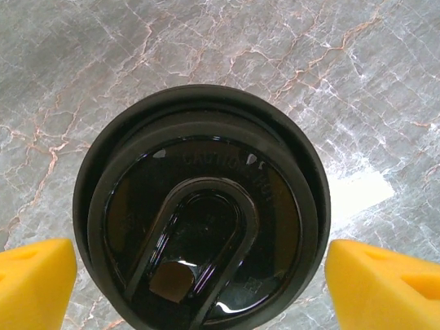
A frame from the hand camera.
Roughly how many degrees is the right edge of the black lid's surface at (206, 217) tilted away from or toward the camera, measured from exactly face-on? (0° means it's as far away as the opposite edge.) 3 deg away
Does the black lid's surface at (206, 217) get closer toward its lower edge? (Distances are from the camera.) No
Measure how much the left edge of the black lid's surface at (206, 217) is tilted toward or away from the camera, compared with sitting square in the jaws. 2 deg toward
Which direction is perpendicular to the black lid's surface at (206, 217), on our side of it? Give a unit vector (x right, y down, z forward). [0.09, 0.31, -0.95]
